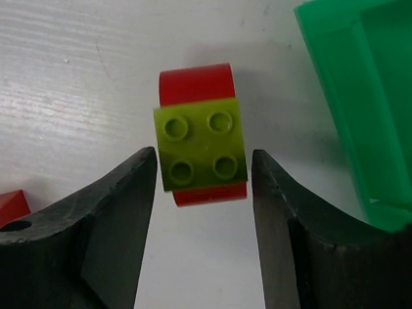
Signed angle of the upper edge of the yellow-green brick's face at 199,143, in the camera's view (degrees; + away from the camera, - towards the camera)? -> -13
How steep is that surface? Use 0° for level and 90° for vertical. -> 5°.
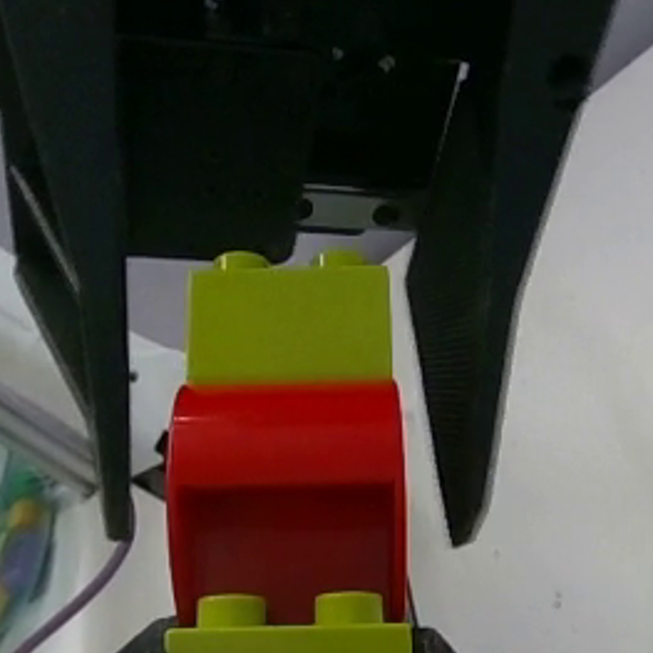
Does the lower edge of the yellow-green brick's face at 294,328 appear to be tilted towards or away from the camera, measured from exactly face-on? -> Towards.
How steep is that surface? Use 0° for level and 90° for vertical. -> 50°.
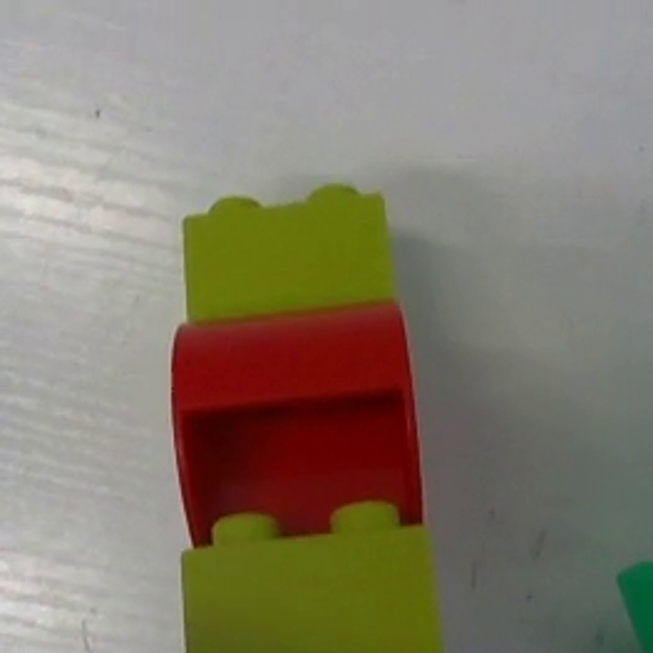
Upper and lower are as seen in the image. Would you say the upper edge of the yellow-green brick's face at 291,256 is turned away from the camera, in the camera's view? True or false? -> True.
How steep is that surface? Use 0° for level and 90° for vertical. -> 25°.
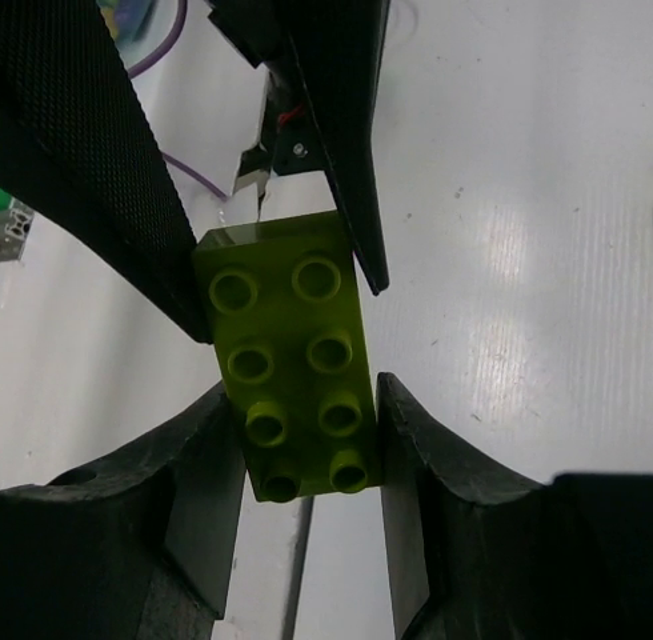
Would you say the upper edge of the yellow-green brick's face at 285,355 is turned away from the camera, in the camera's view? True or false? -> False.
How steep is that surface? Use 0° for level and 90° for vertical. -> 52°.
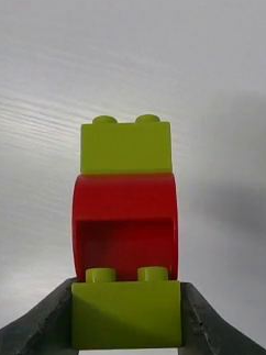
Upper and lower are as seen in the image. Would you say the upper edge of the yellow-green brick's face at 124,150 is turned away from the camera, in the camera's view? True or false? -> True.
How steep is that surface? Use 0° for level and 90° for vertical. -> 22°.
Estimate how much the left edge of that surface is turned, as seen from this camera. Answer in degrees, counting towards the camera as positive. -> -4
